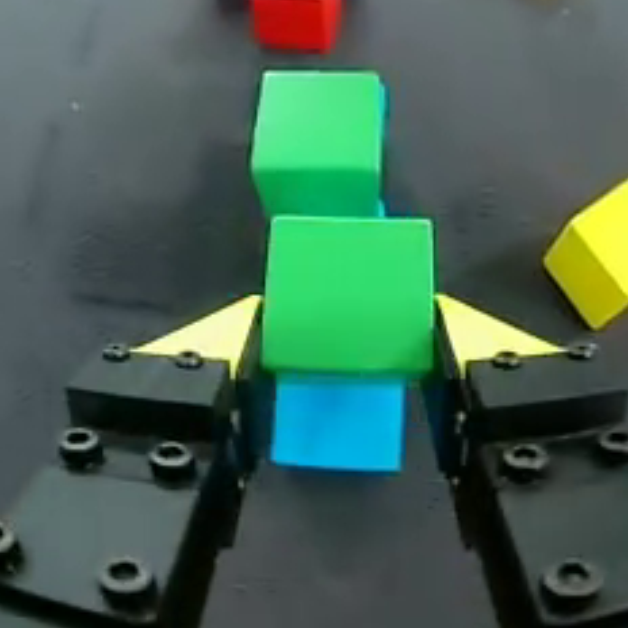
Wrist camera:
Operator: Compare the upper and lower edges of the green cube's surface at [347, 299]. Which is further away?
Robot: the upper edge
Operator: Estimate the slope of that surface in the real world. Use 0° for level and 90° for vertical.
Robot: 7 degrees
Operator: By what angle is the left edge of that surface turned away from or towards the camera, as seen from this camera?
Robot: 0 degrees
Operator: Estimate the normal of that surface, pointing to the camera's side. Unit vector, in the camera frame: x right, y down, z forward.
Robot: x=-0.06, y=-0.17, z=-0.98
